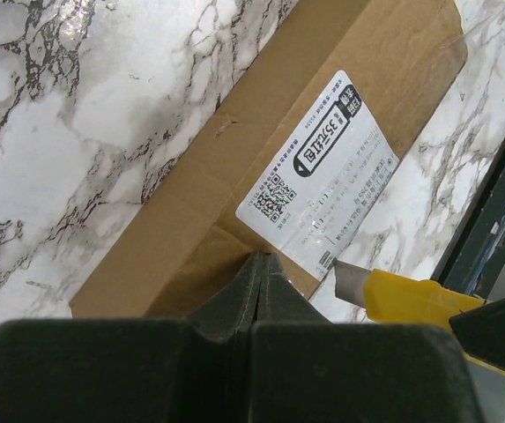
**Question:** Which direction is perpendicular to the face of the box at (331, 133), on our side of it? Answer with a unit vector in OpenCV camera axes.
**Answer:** x=0.47, y=0.24, z=-0.85

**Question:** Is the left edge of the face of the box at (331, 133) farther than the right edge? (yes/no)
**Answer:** No.

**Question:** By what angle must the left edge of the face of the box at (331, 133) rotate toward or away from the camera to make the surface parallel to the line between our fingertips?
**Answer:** Turn it away from the camera by 32 degrees.

